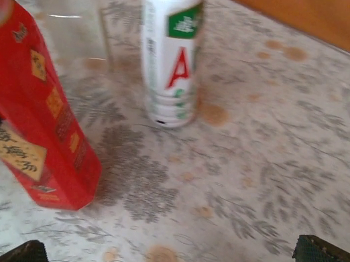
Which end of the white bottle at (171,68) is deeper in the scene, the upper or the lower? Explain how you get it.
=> Ends: upper (172,0); lower (171,126)
Axis, lower to upper (right, down, forward): (0.01, -0.67, -0.74)
Result: lower
